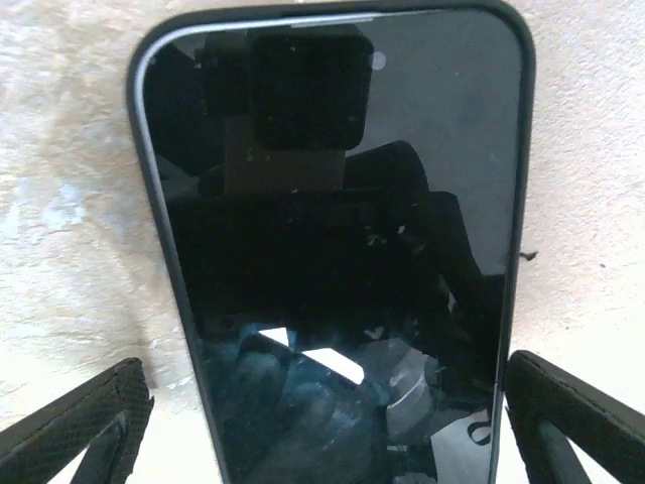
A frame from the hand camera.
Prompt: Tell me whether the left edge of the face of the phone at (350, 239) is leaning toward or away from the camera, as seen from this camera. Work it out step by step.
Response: Normal (right, down, forward): (0.10, 0.34, -0.94)
Result: Toward

